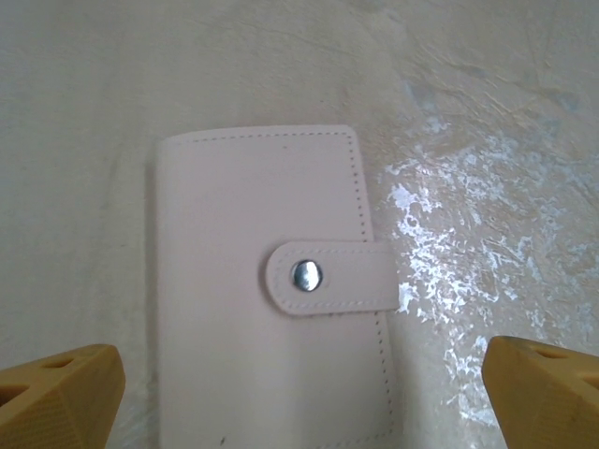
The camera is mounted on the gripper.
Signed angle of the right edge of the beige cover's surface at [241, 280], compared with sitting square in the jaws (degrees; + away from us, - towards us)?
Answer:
2
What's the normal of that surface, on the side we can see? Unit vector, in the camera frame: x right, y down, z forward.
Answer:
x=0.03, y=-0.16, z=-0.99
